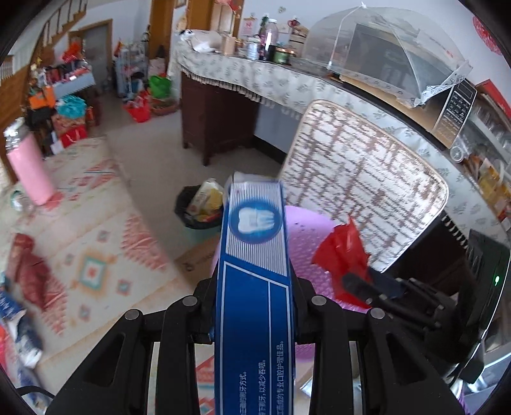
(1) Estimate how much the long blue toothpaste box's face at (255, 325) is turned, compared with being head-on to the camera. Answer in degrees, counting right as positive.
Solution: 4
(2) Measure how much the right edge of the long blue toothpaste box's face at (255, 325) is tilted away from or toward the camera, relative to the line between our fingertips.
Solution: 3° away.
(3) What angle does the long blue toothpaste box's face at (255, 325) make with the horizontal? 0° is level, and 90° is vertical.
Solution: 7°.
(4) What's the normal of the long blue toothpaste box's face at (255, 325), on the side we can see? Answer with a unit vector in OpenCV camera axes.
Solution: [0.07, -0.62, -0.78]
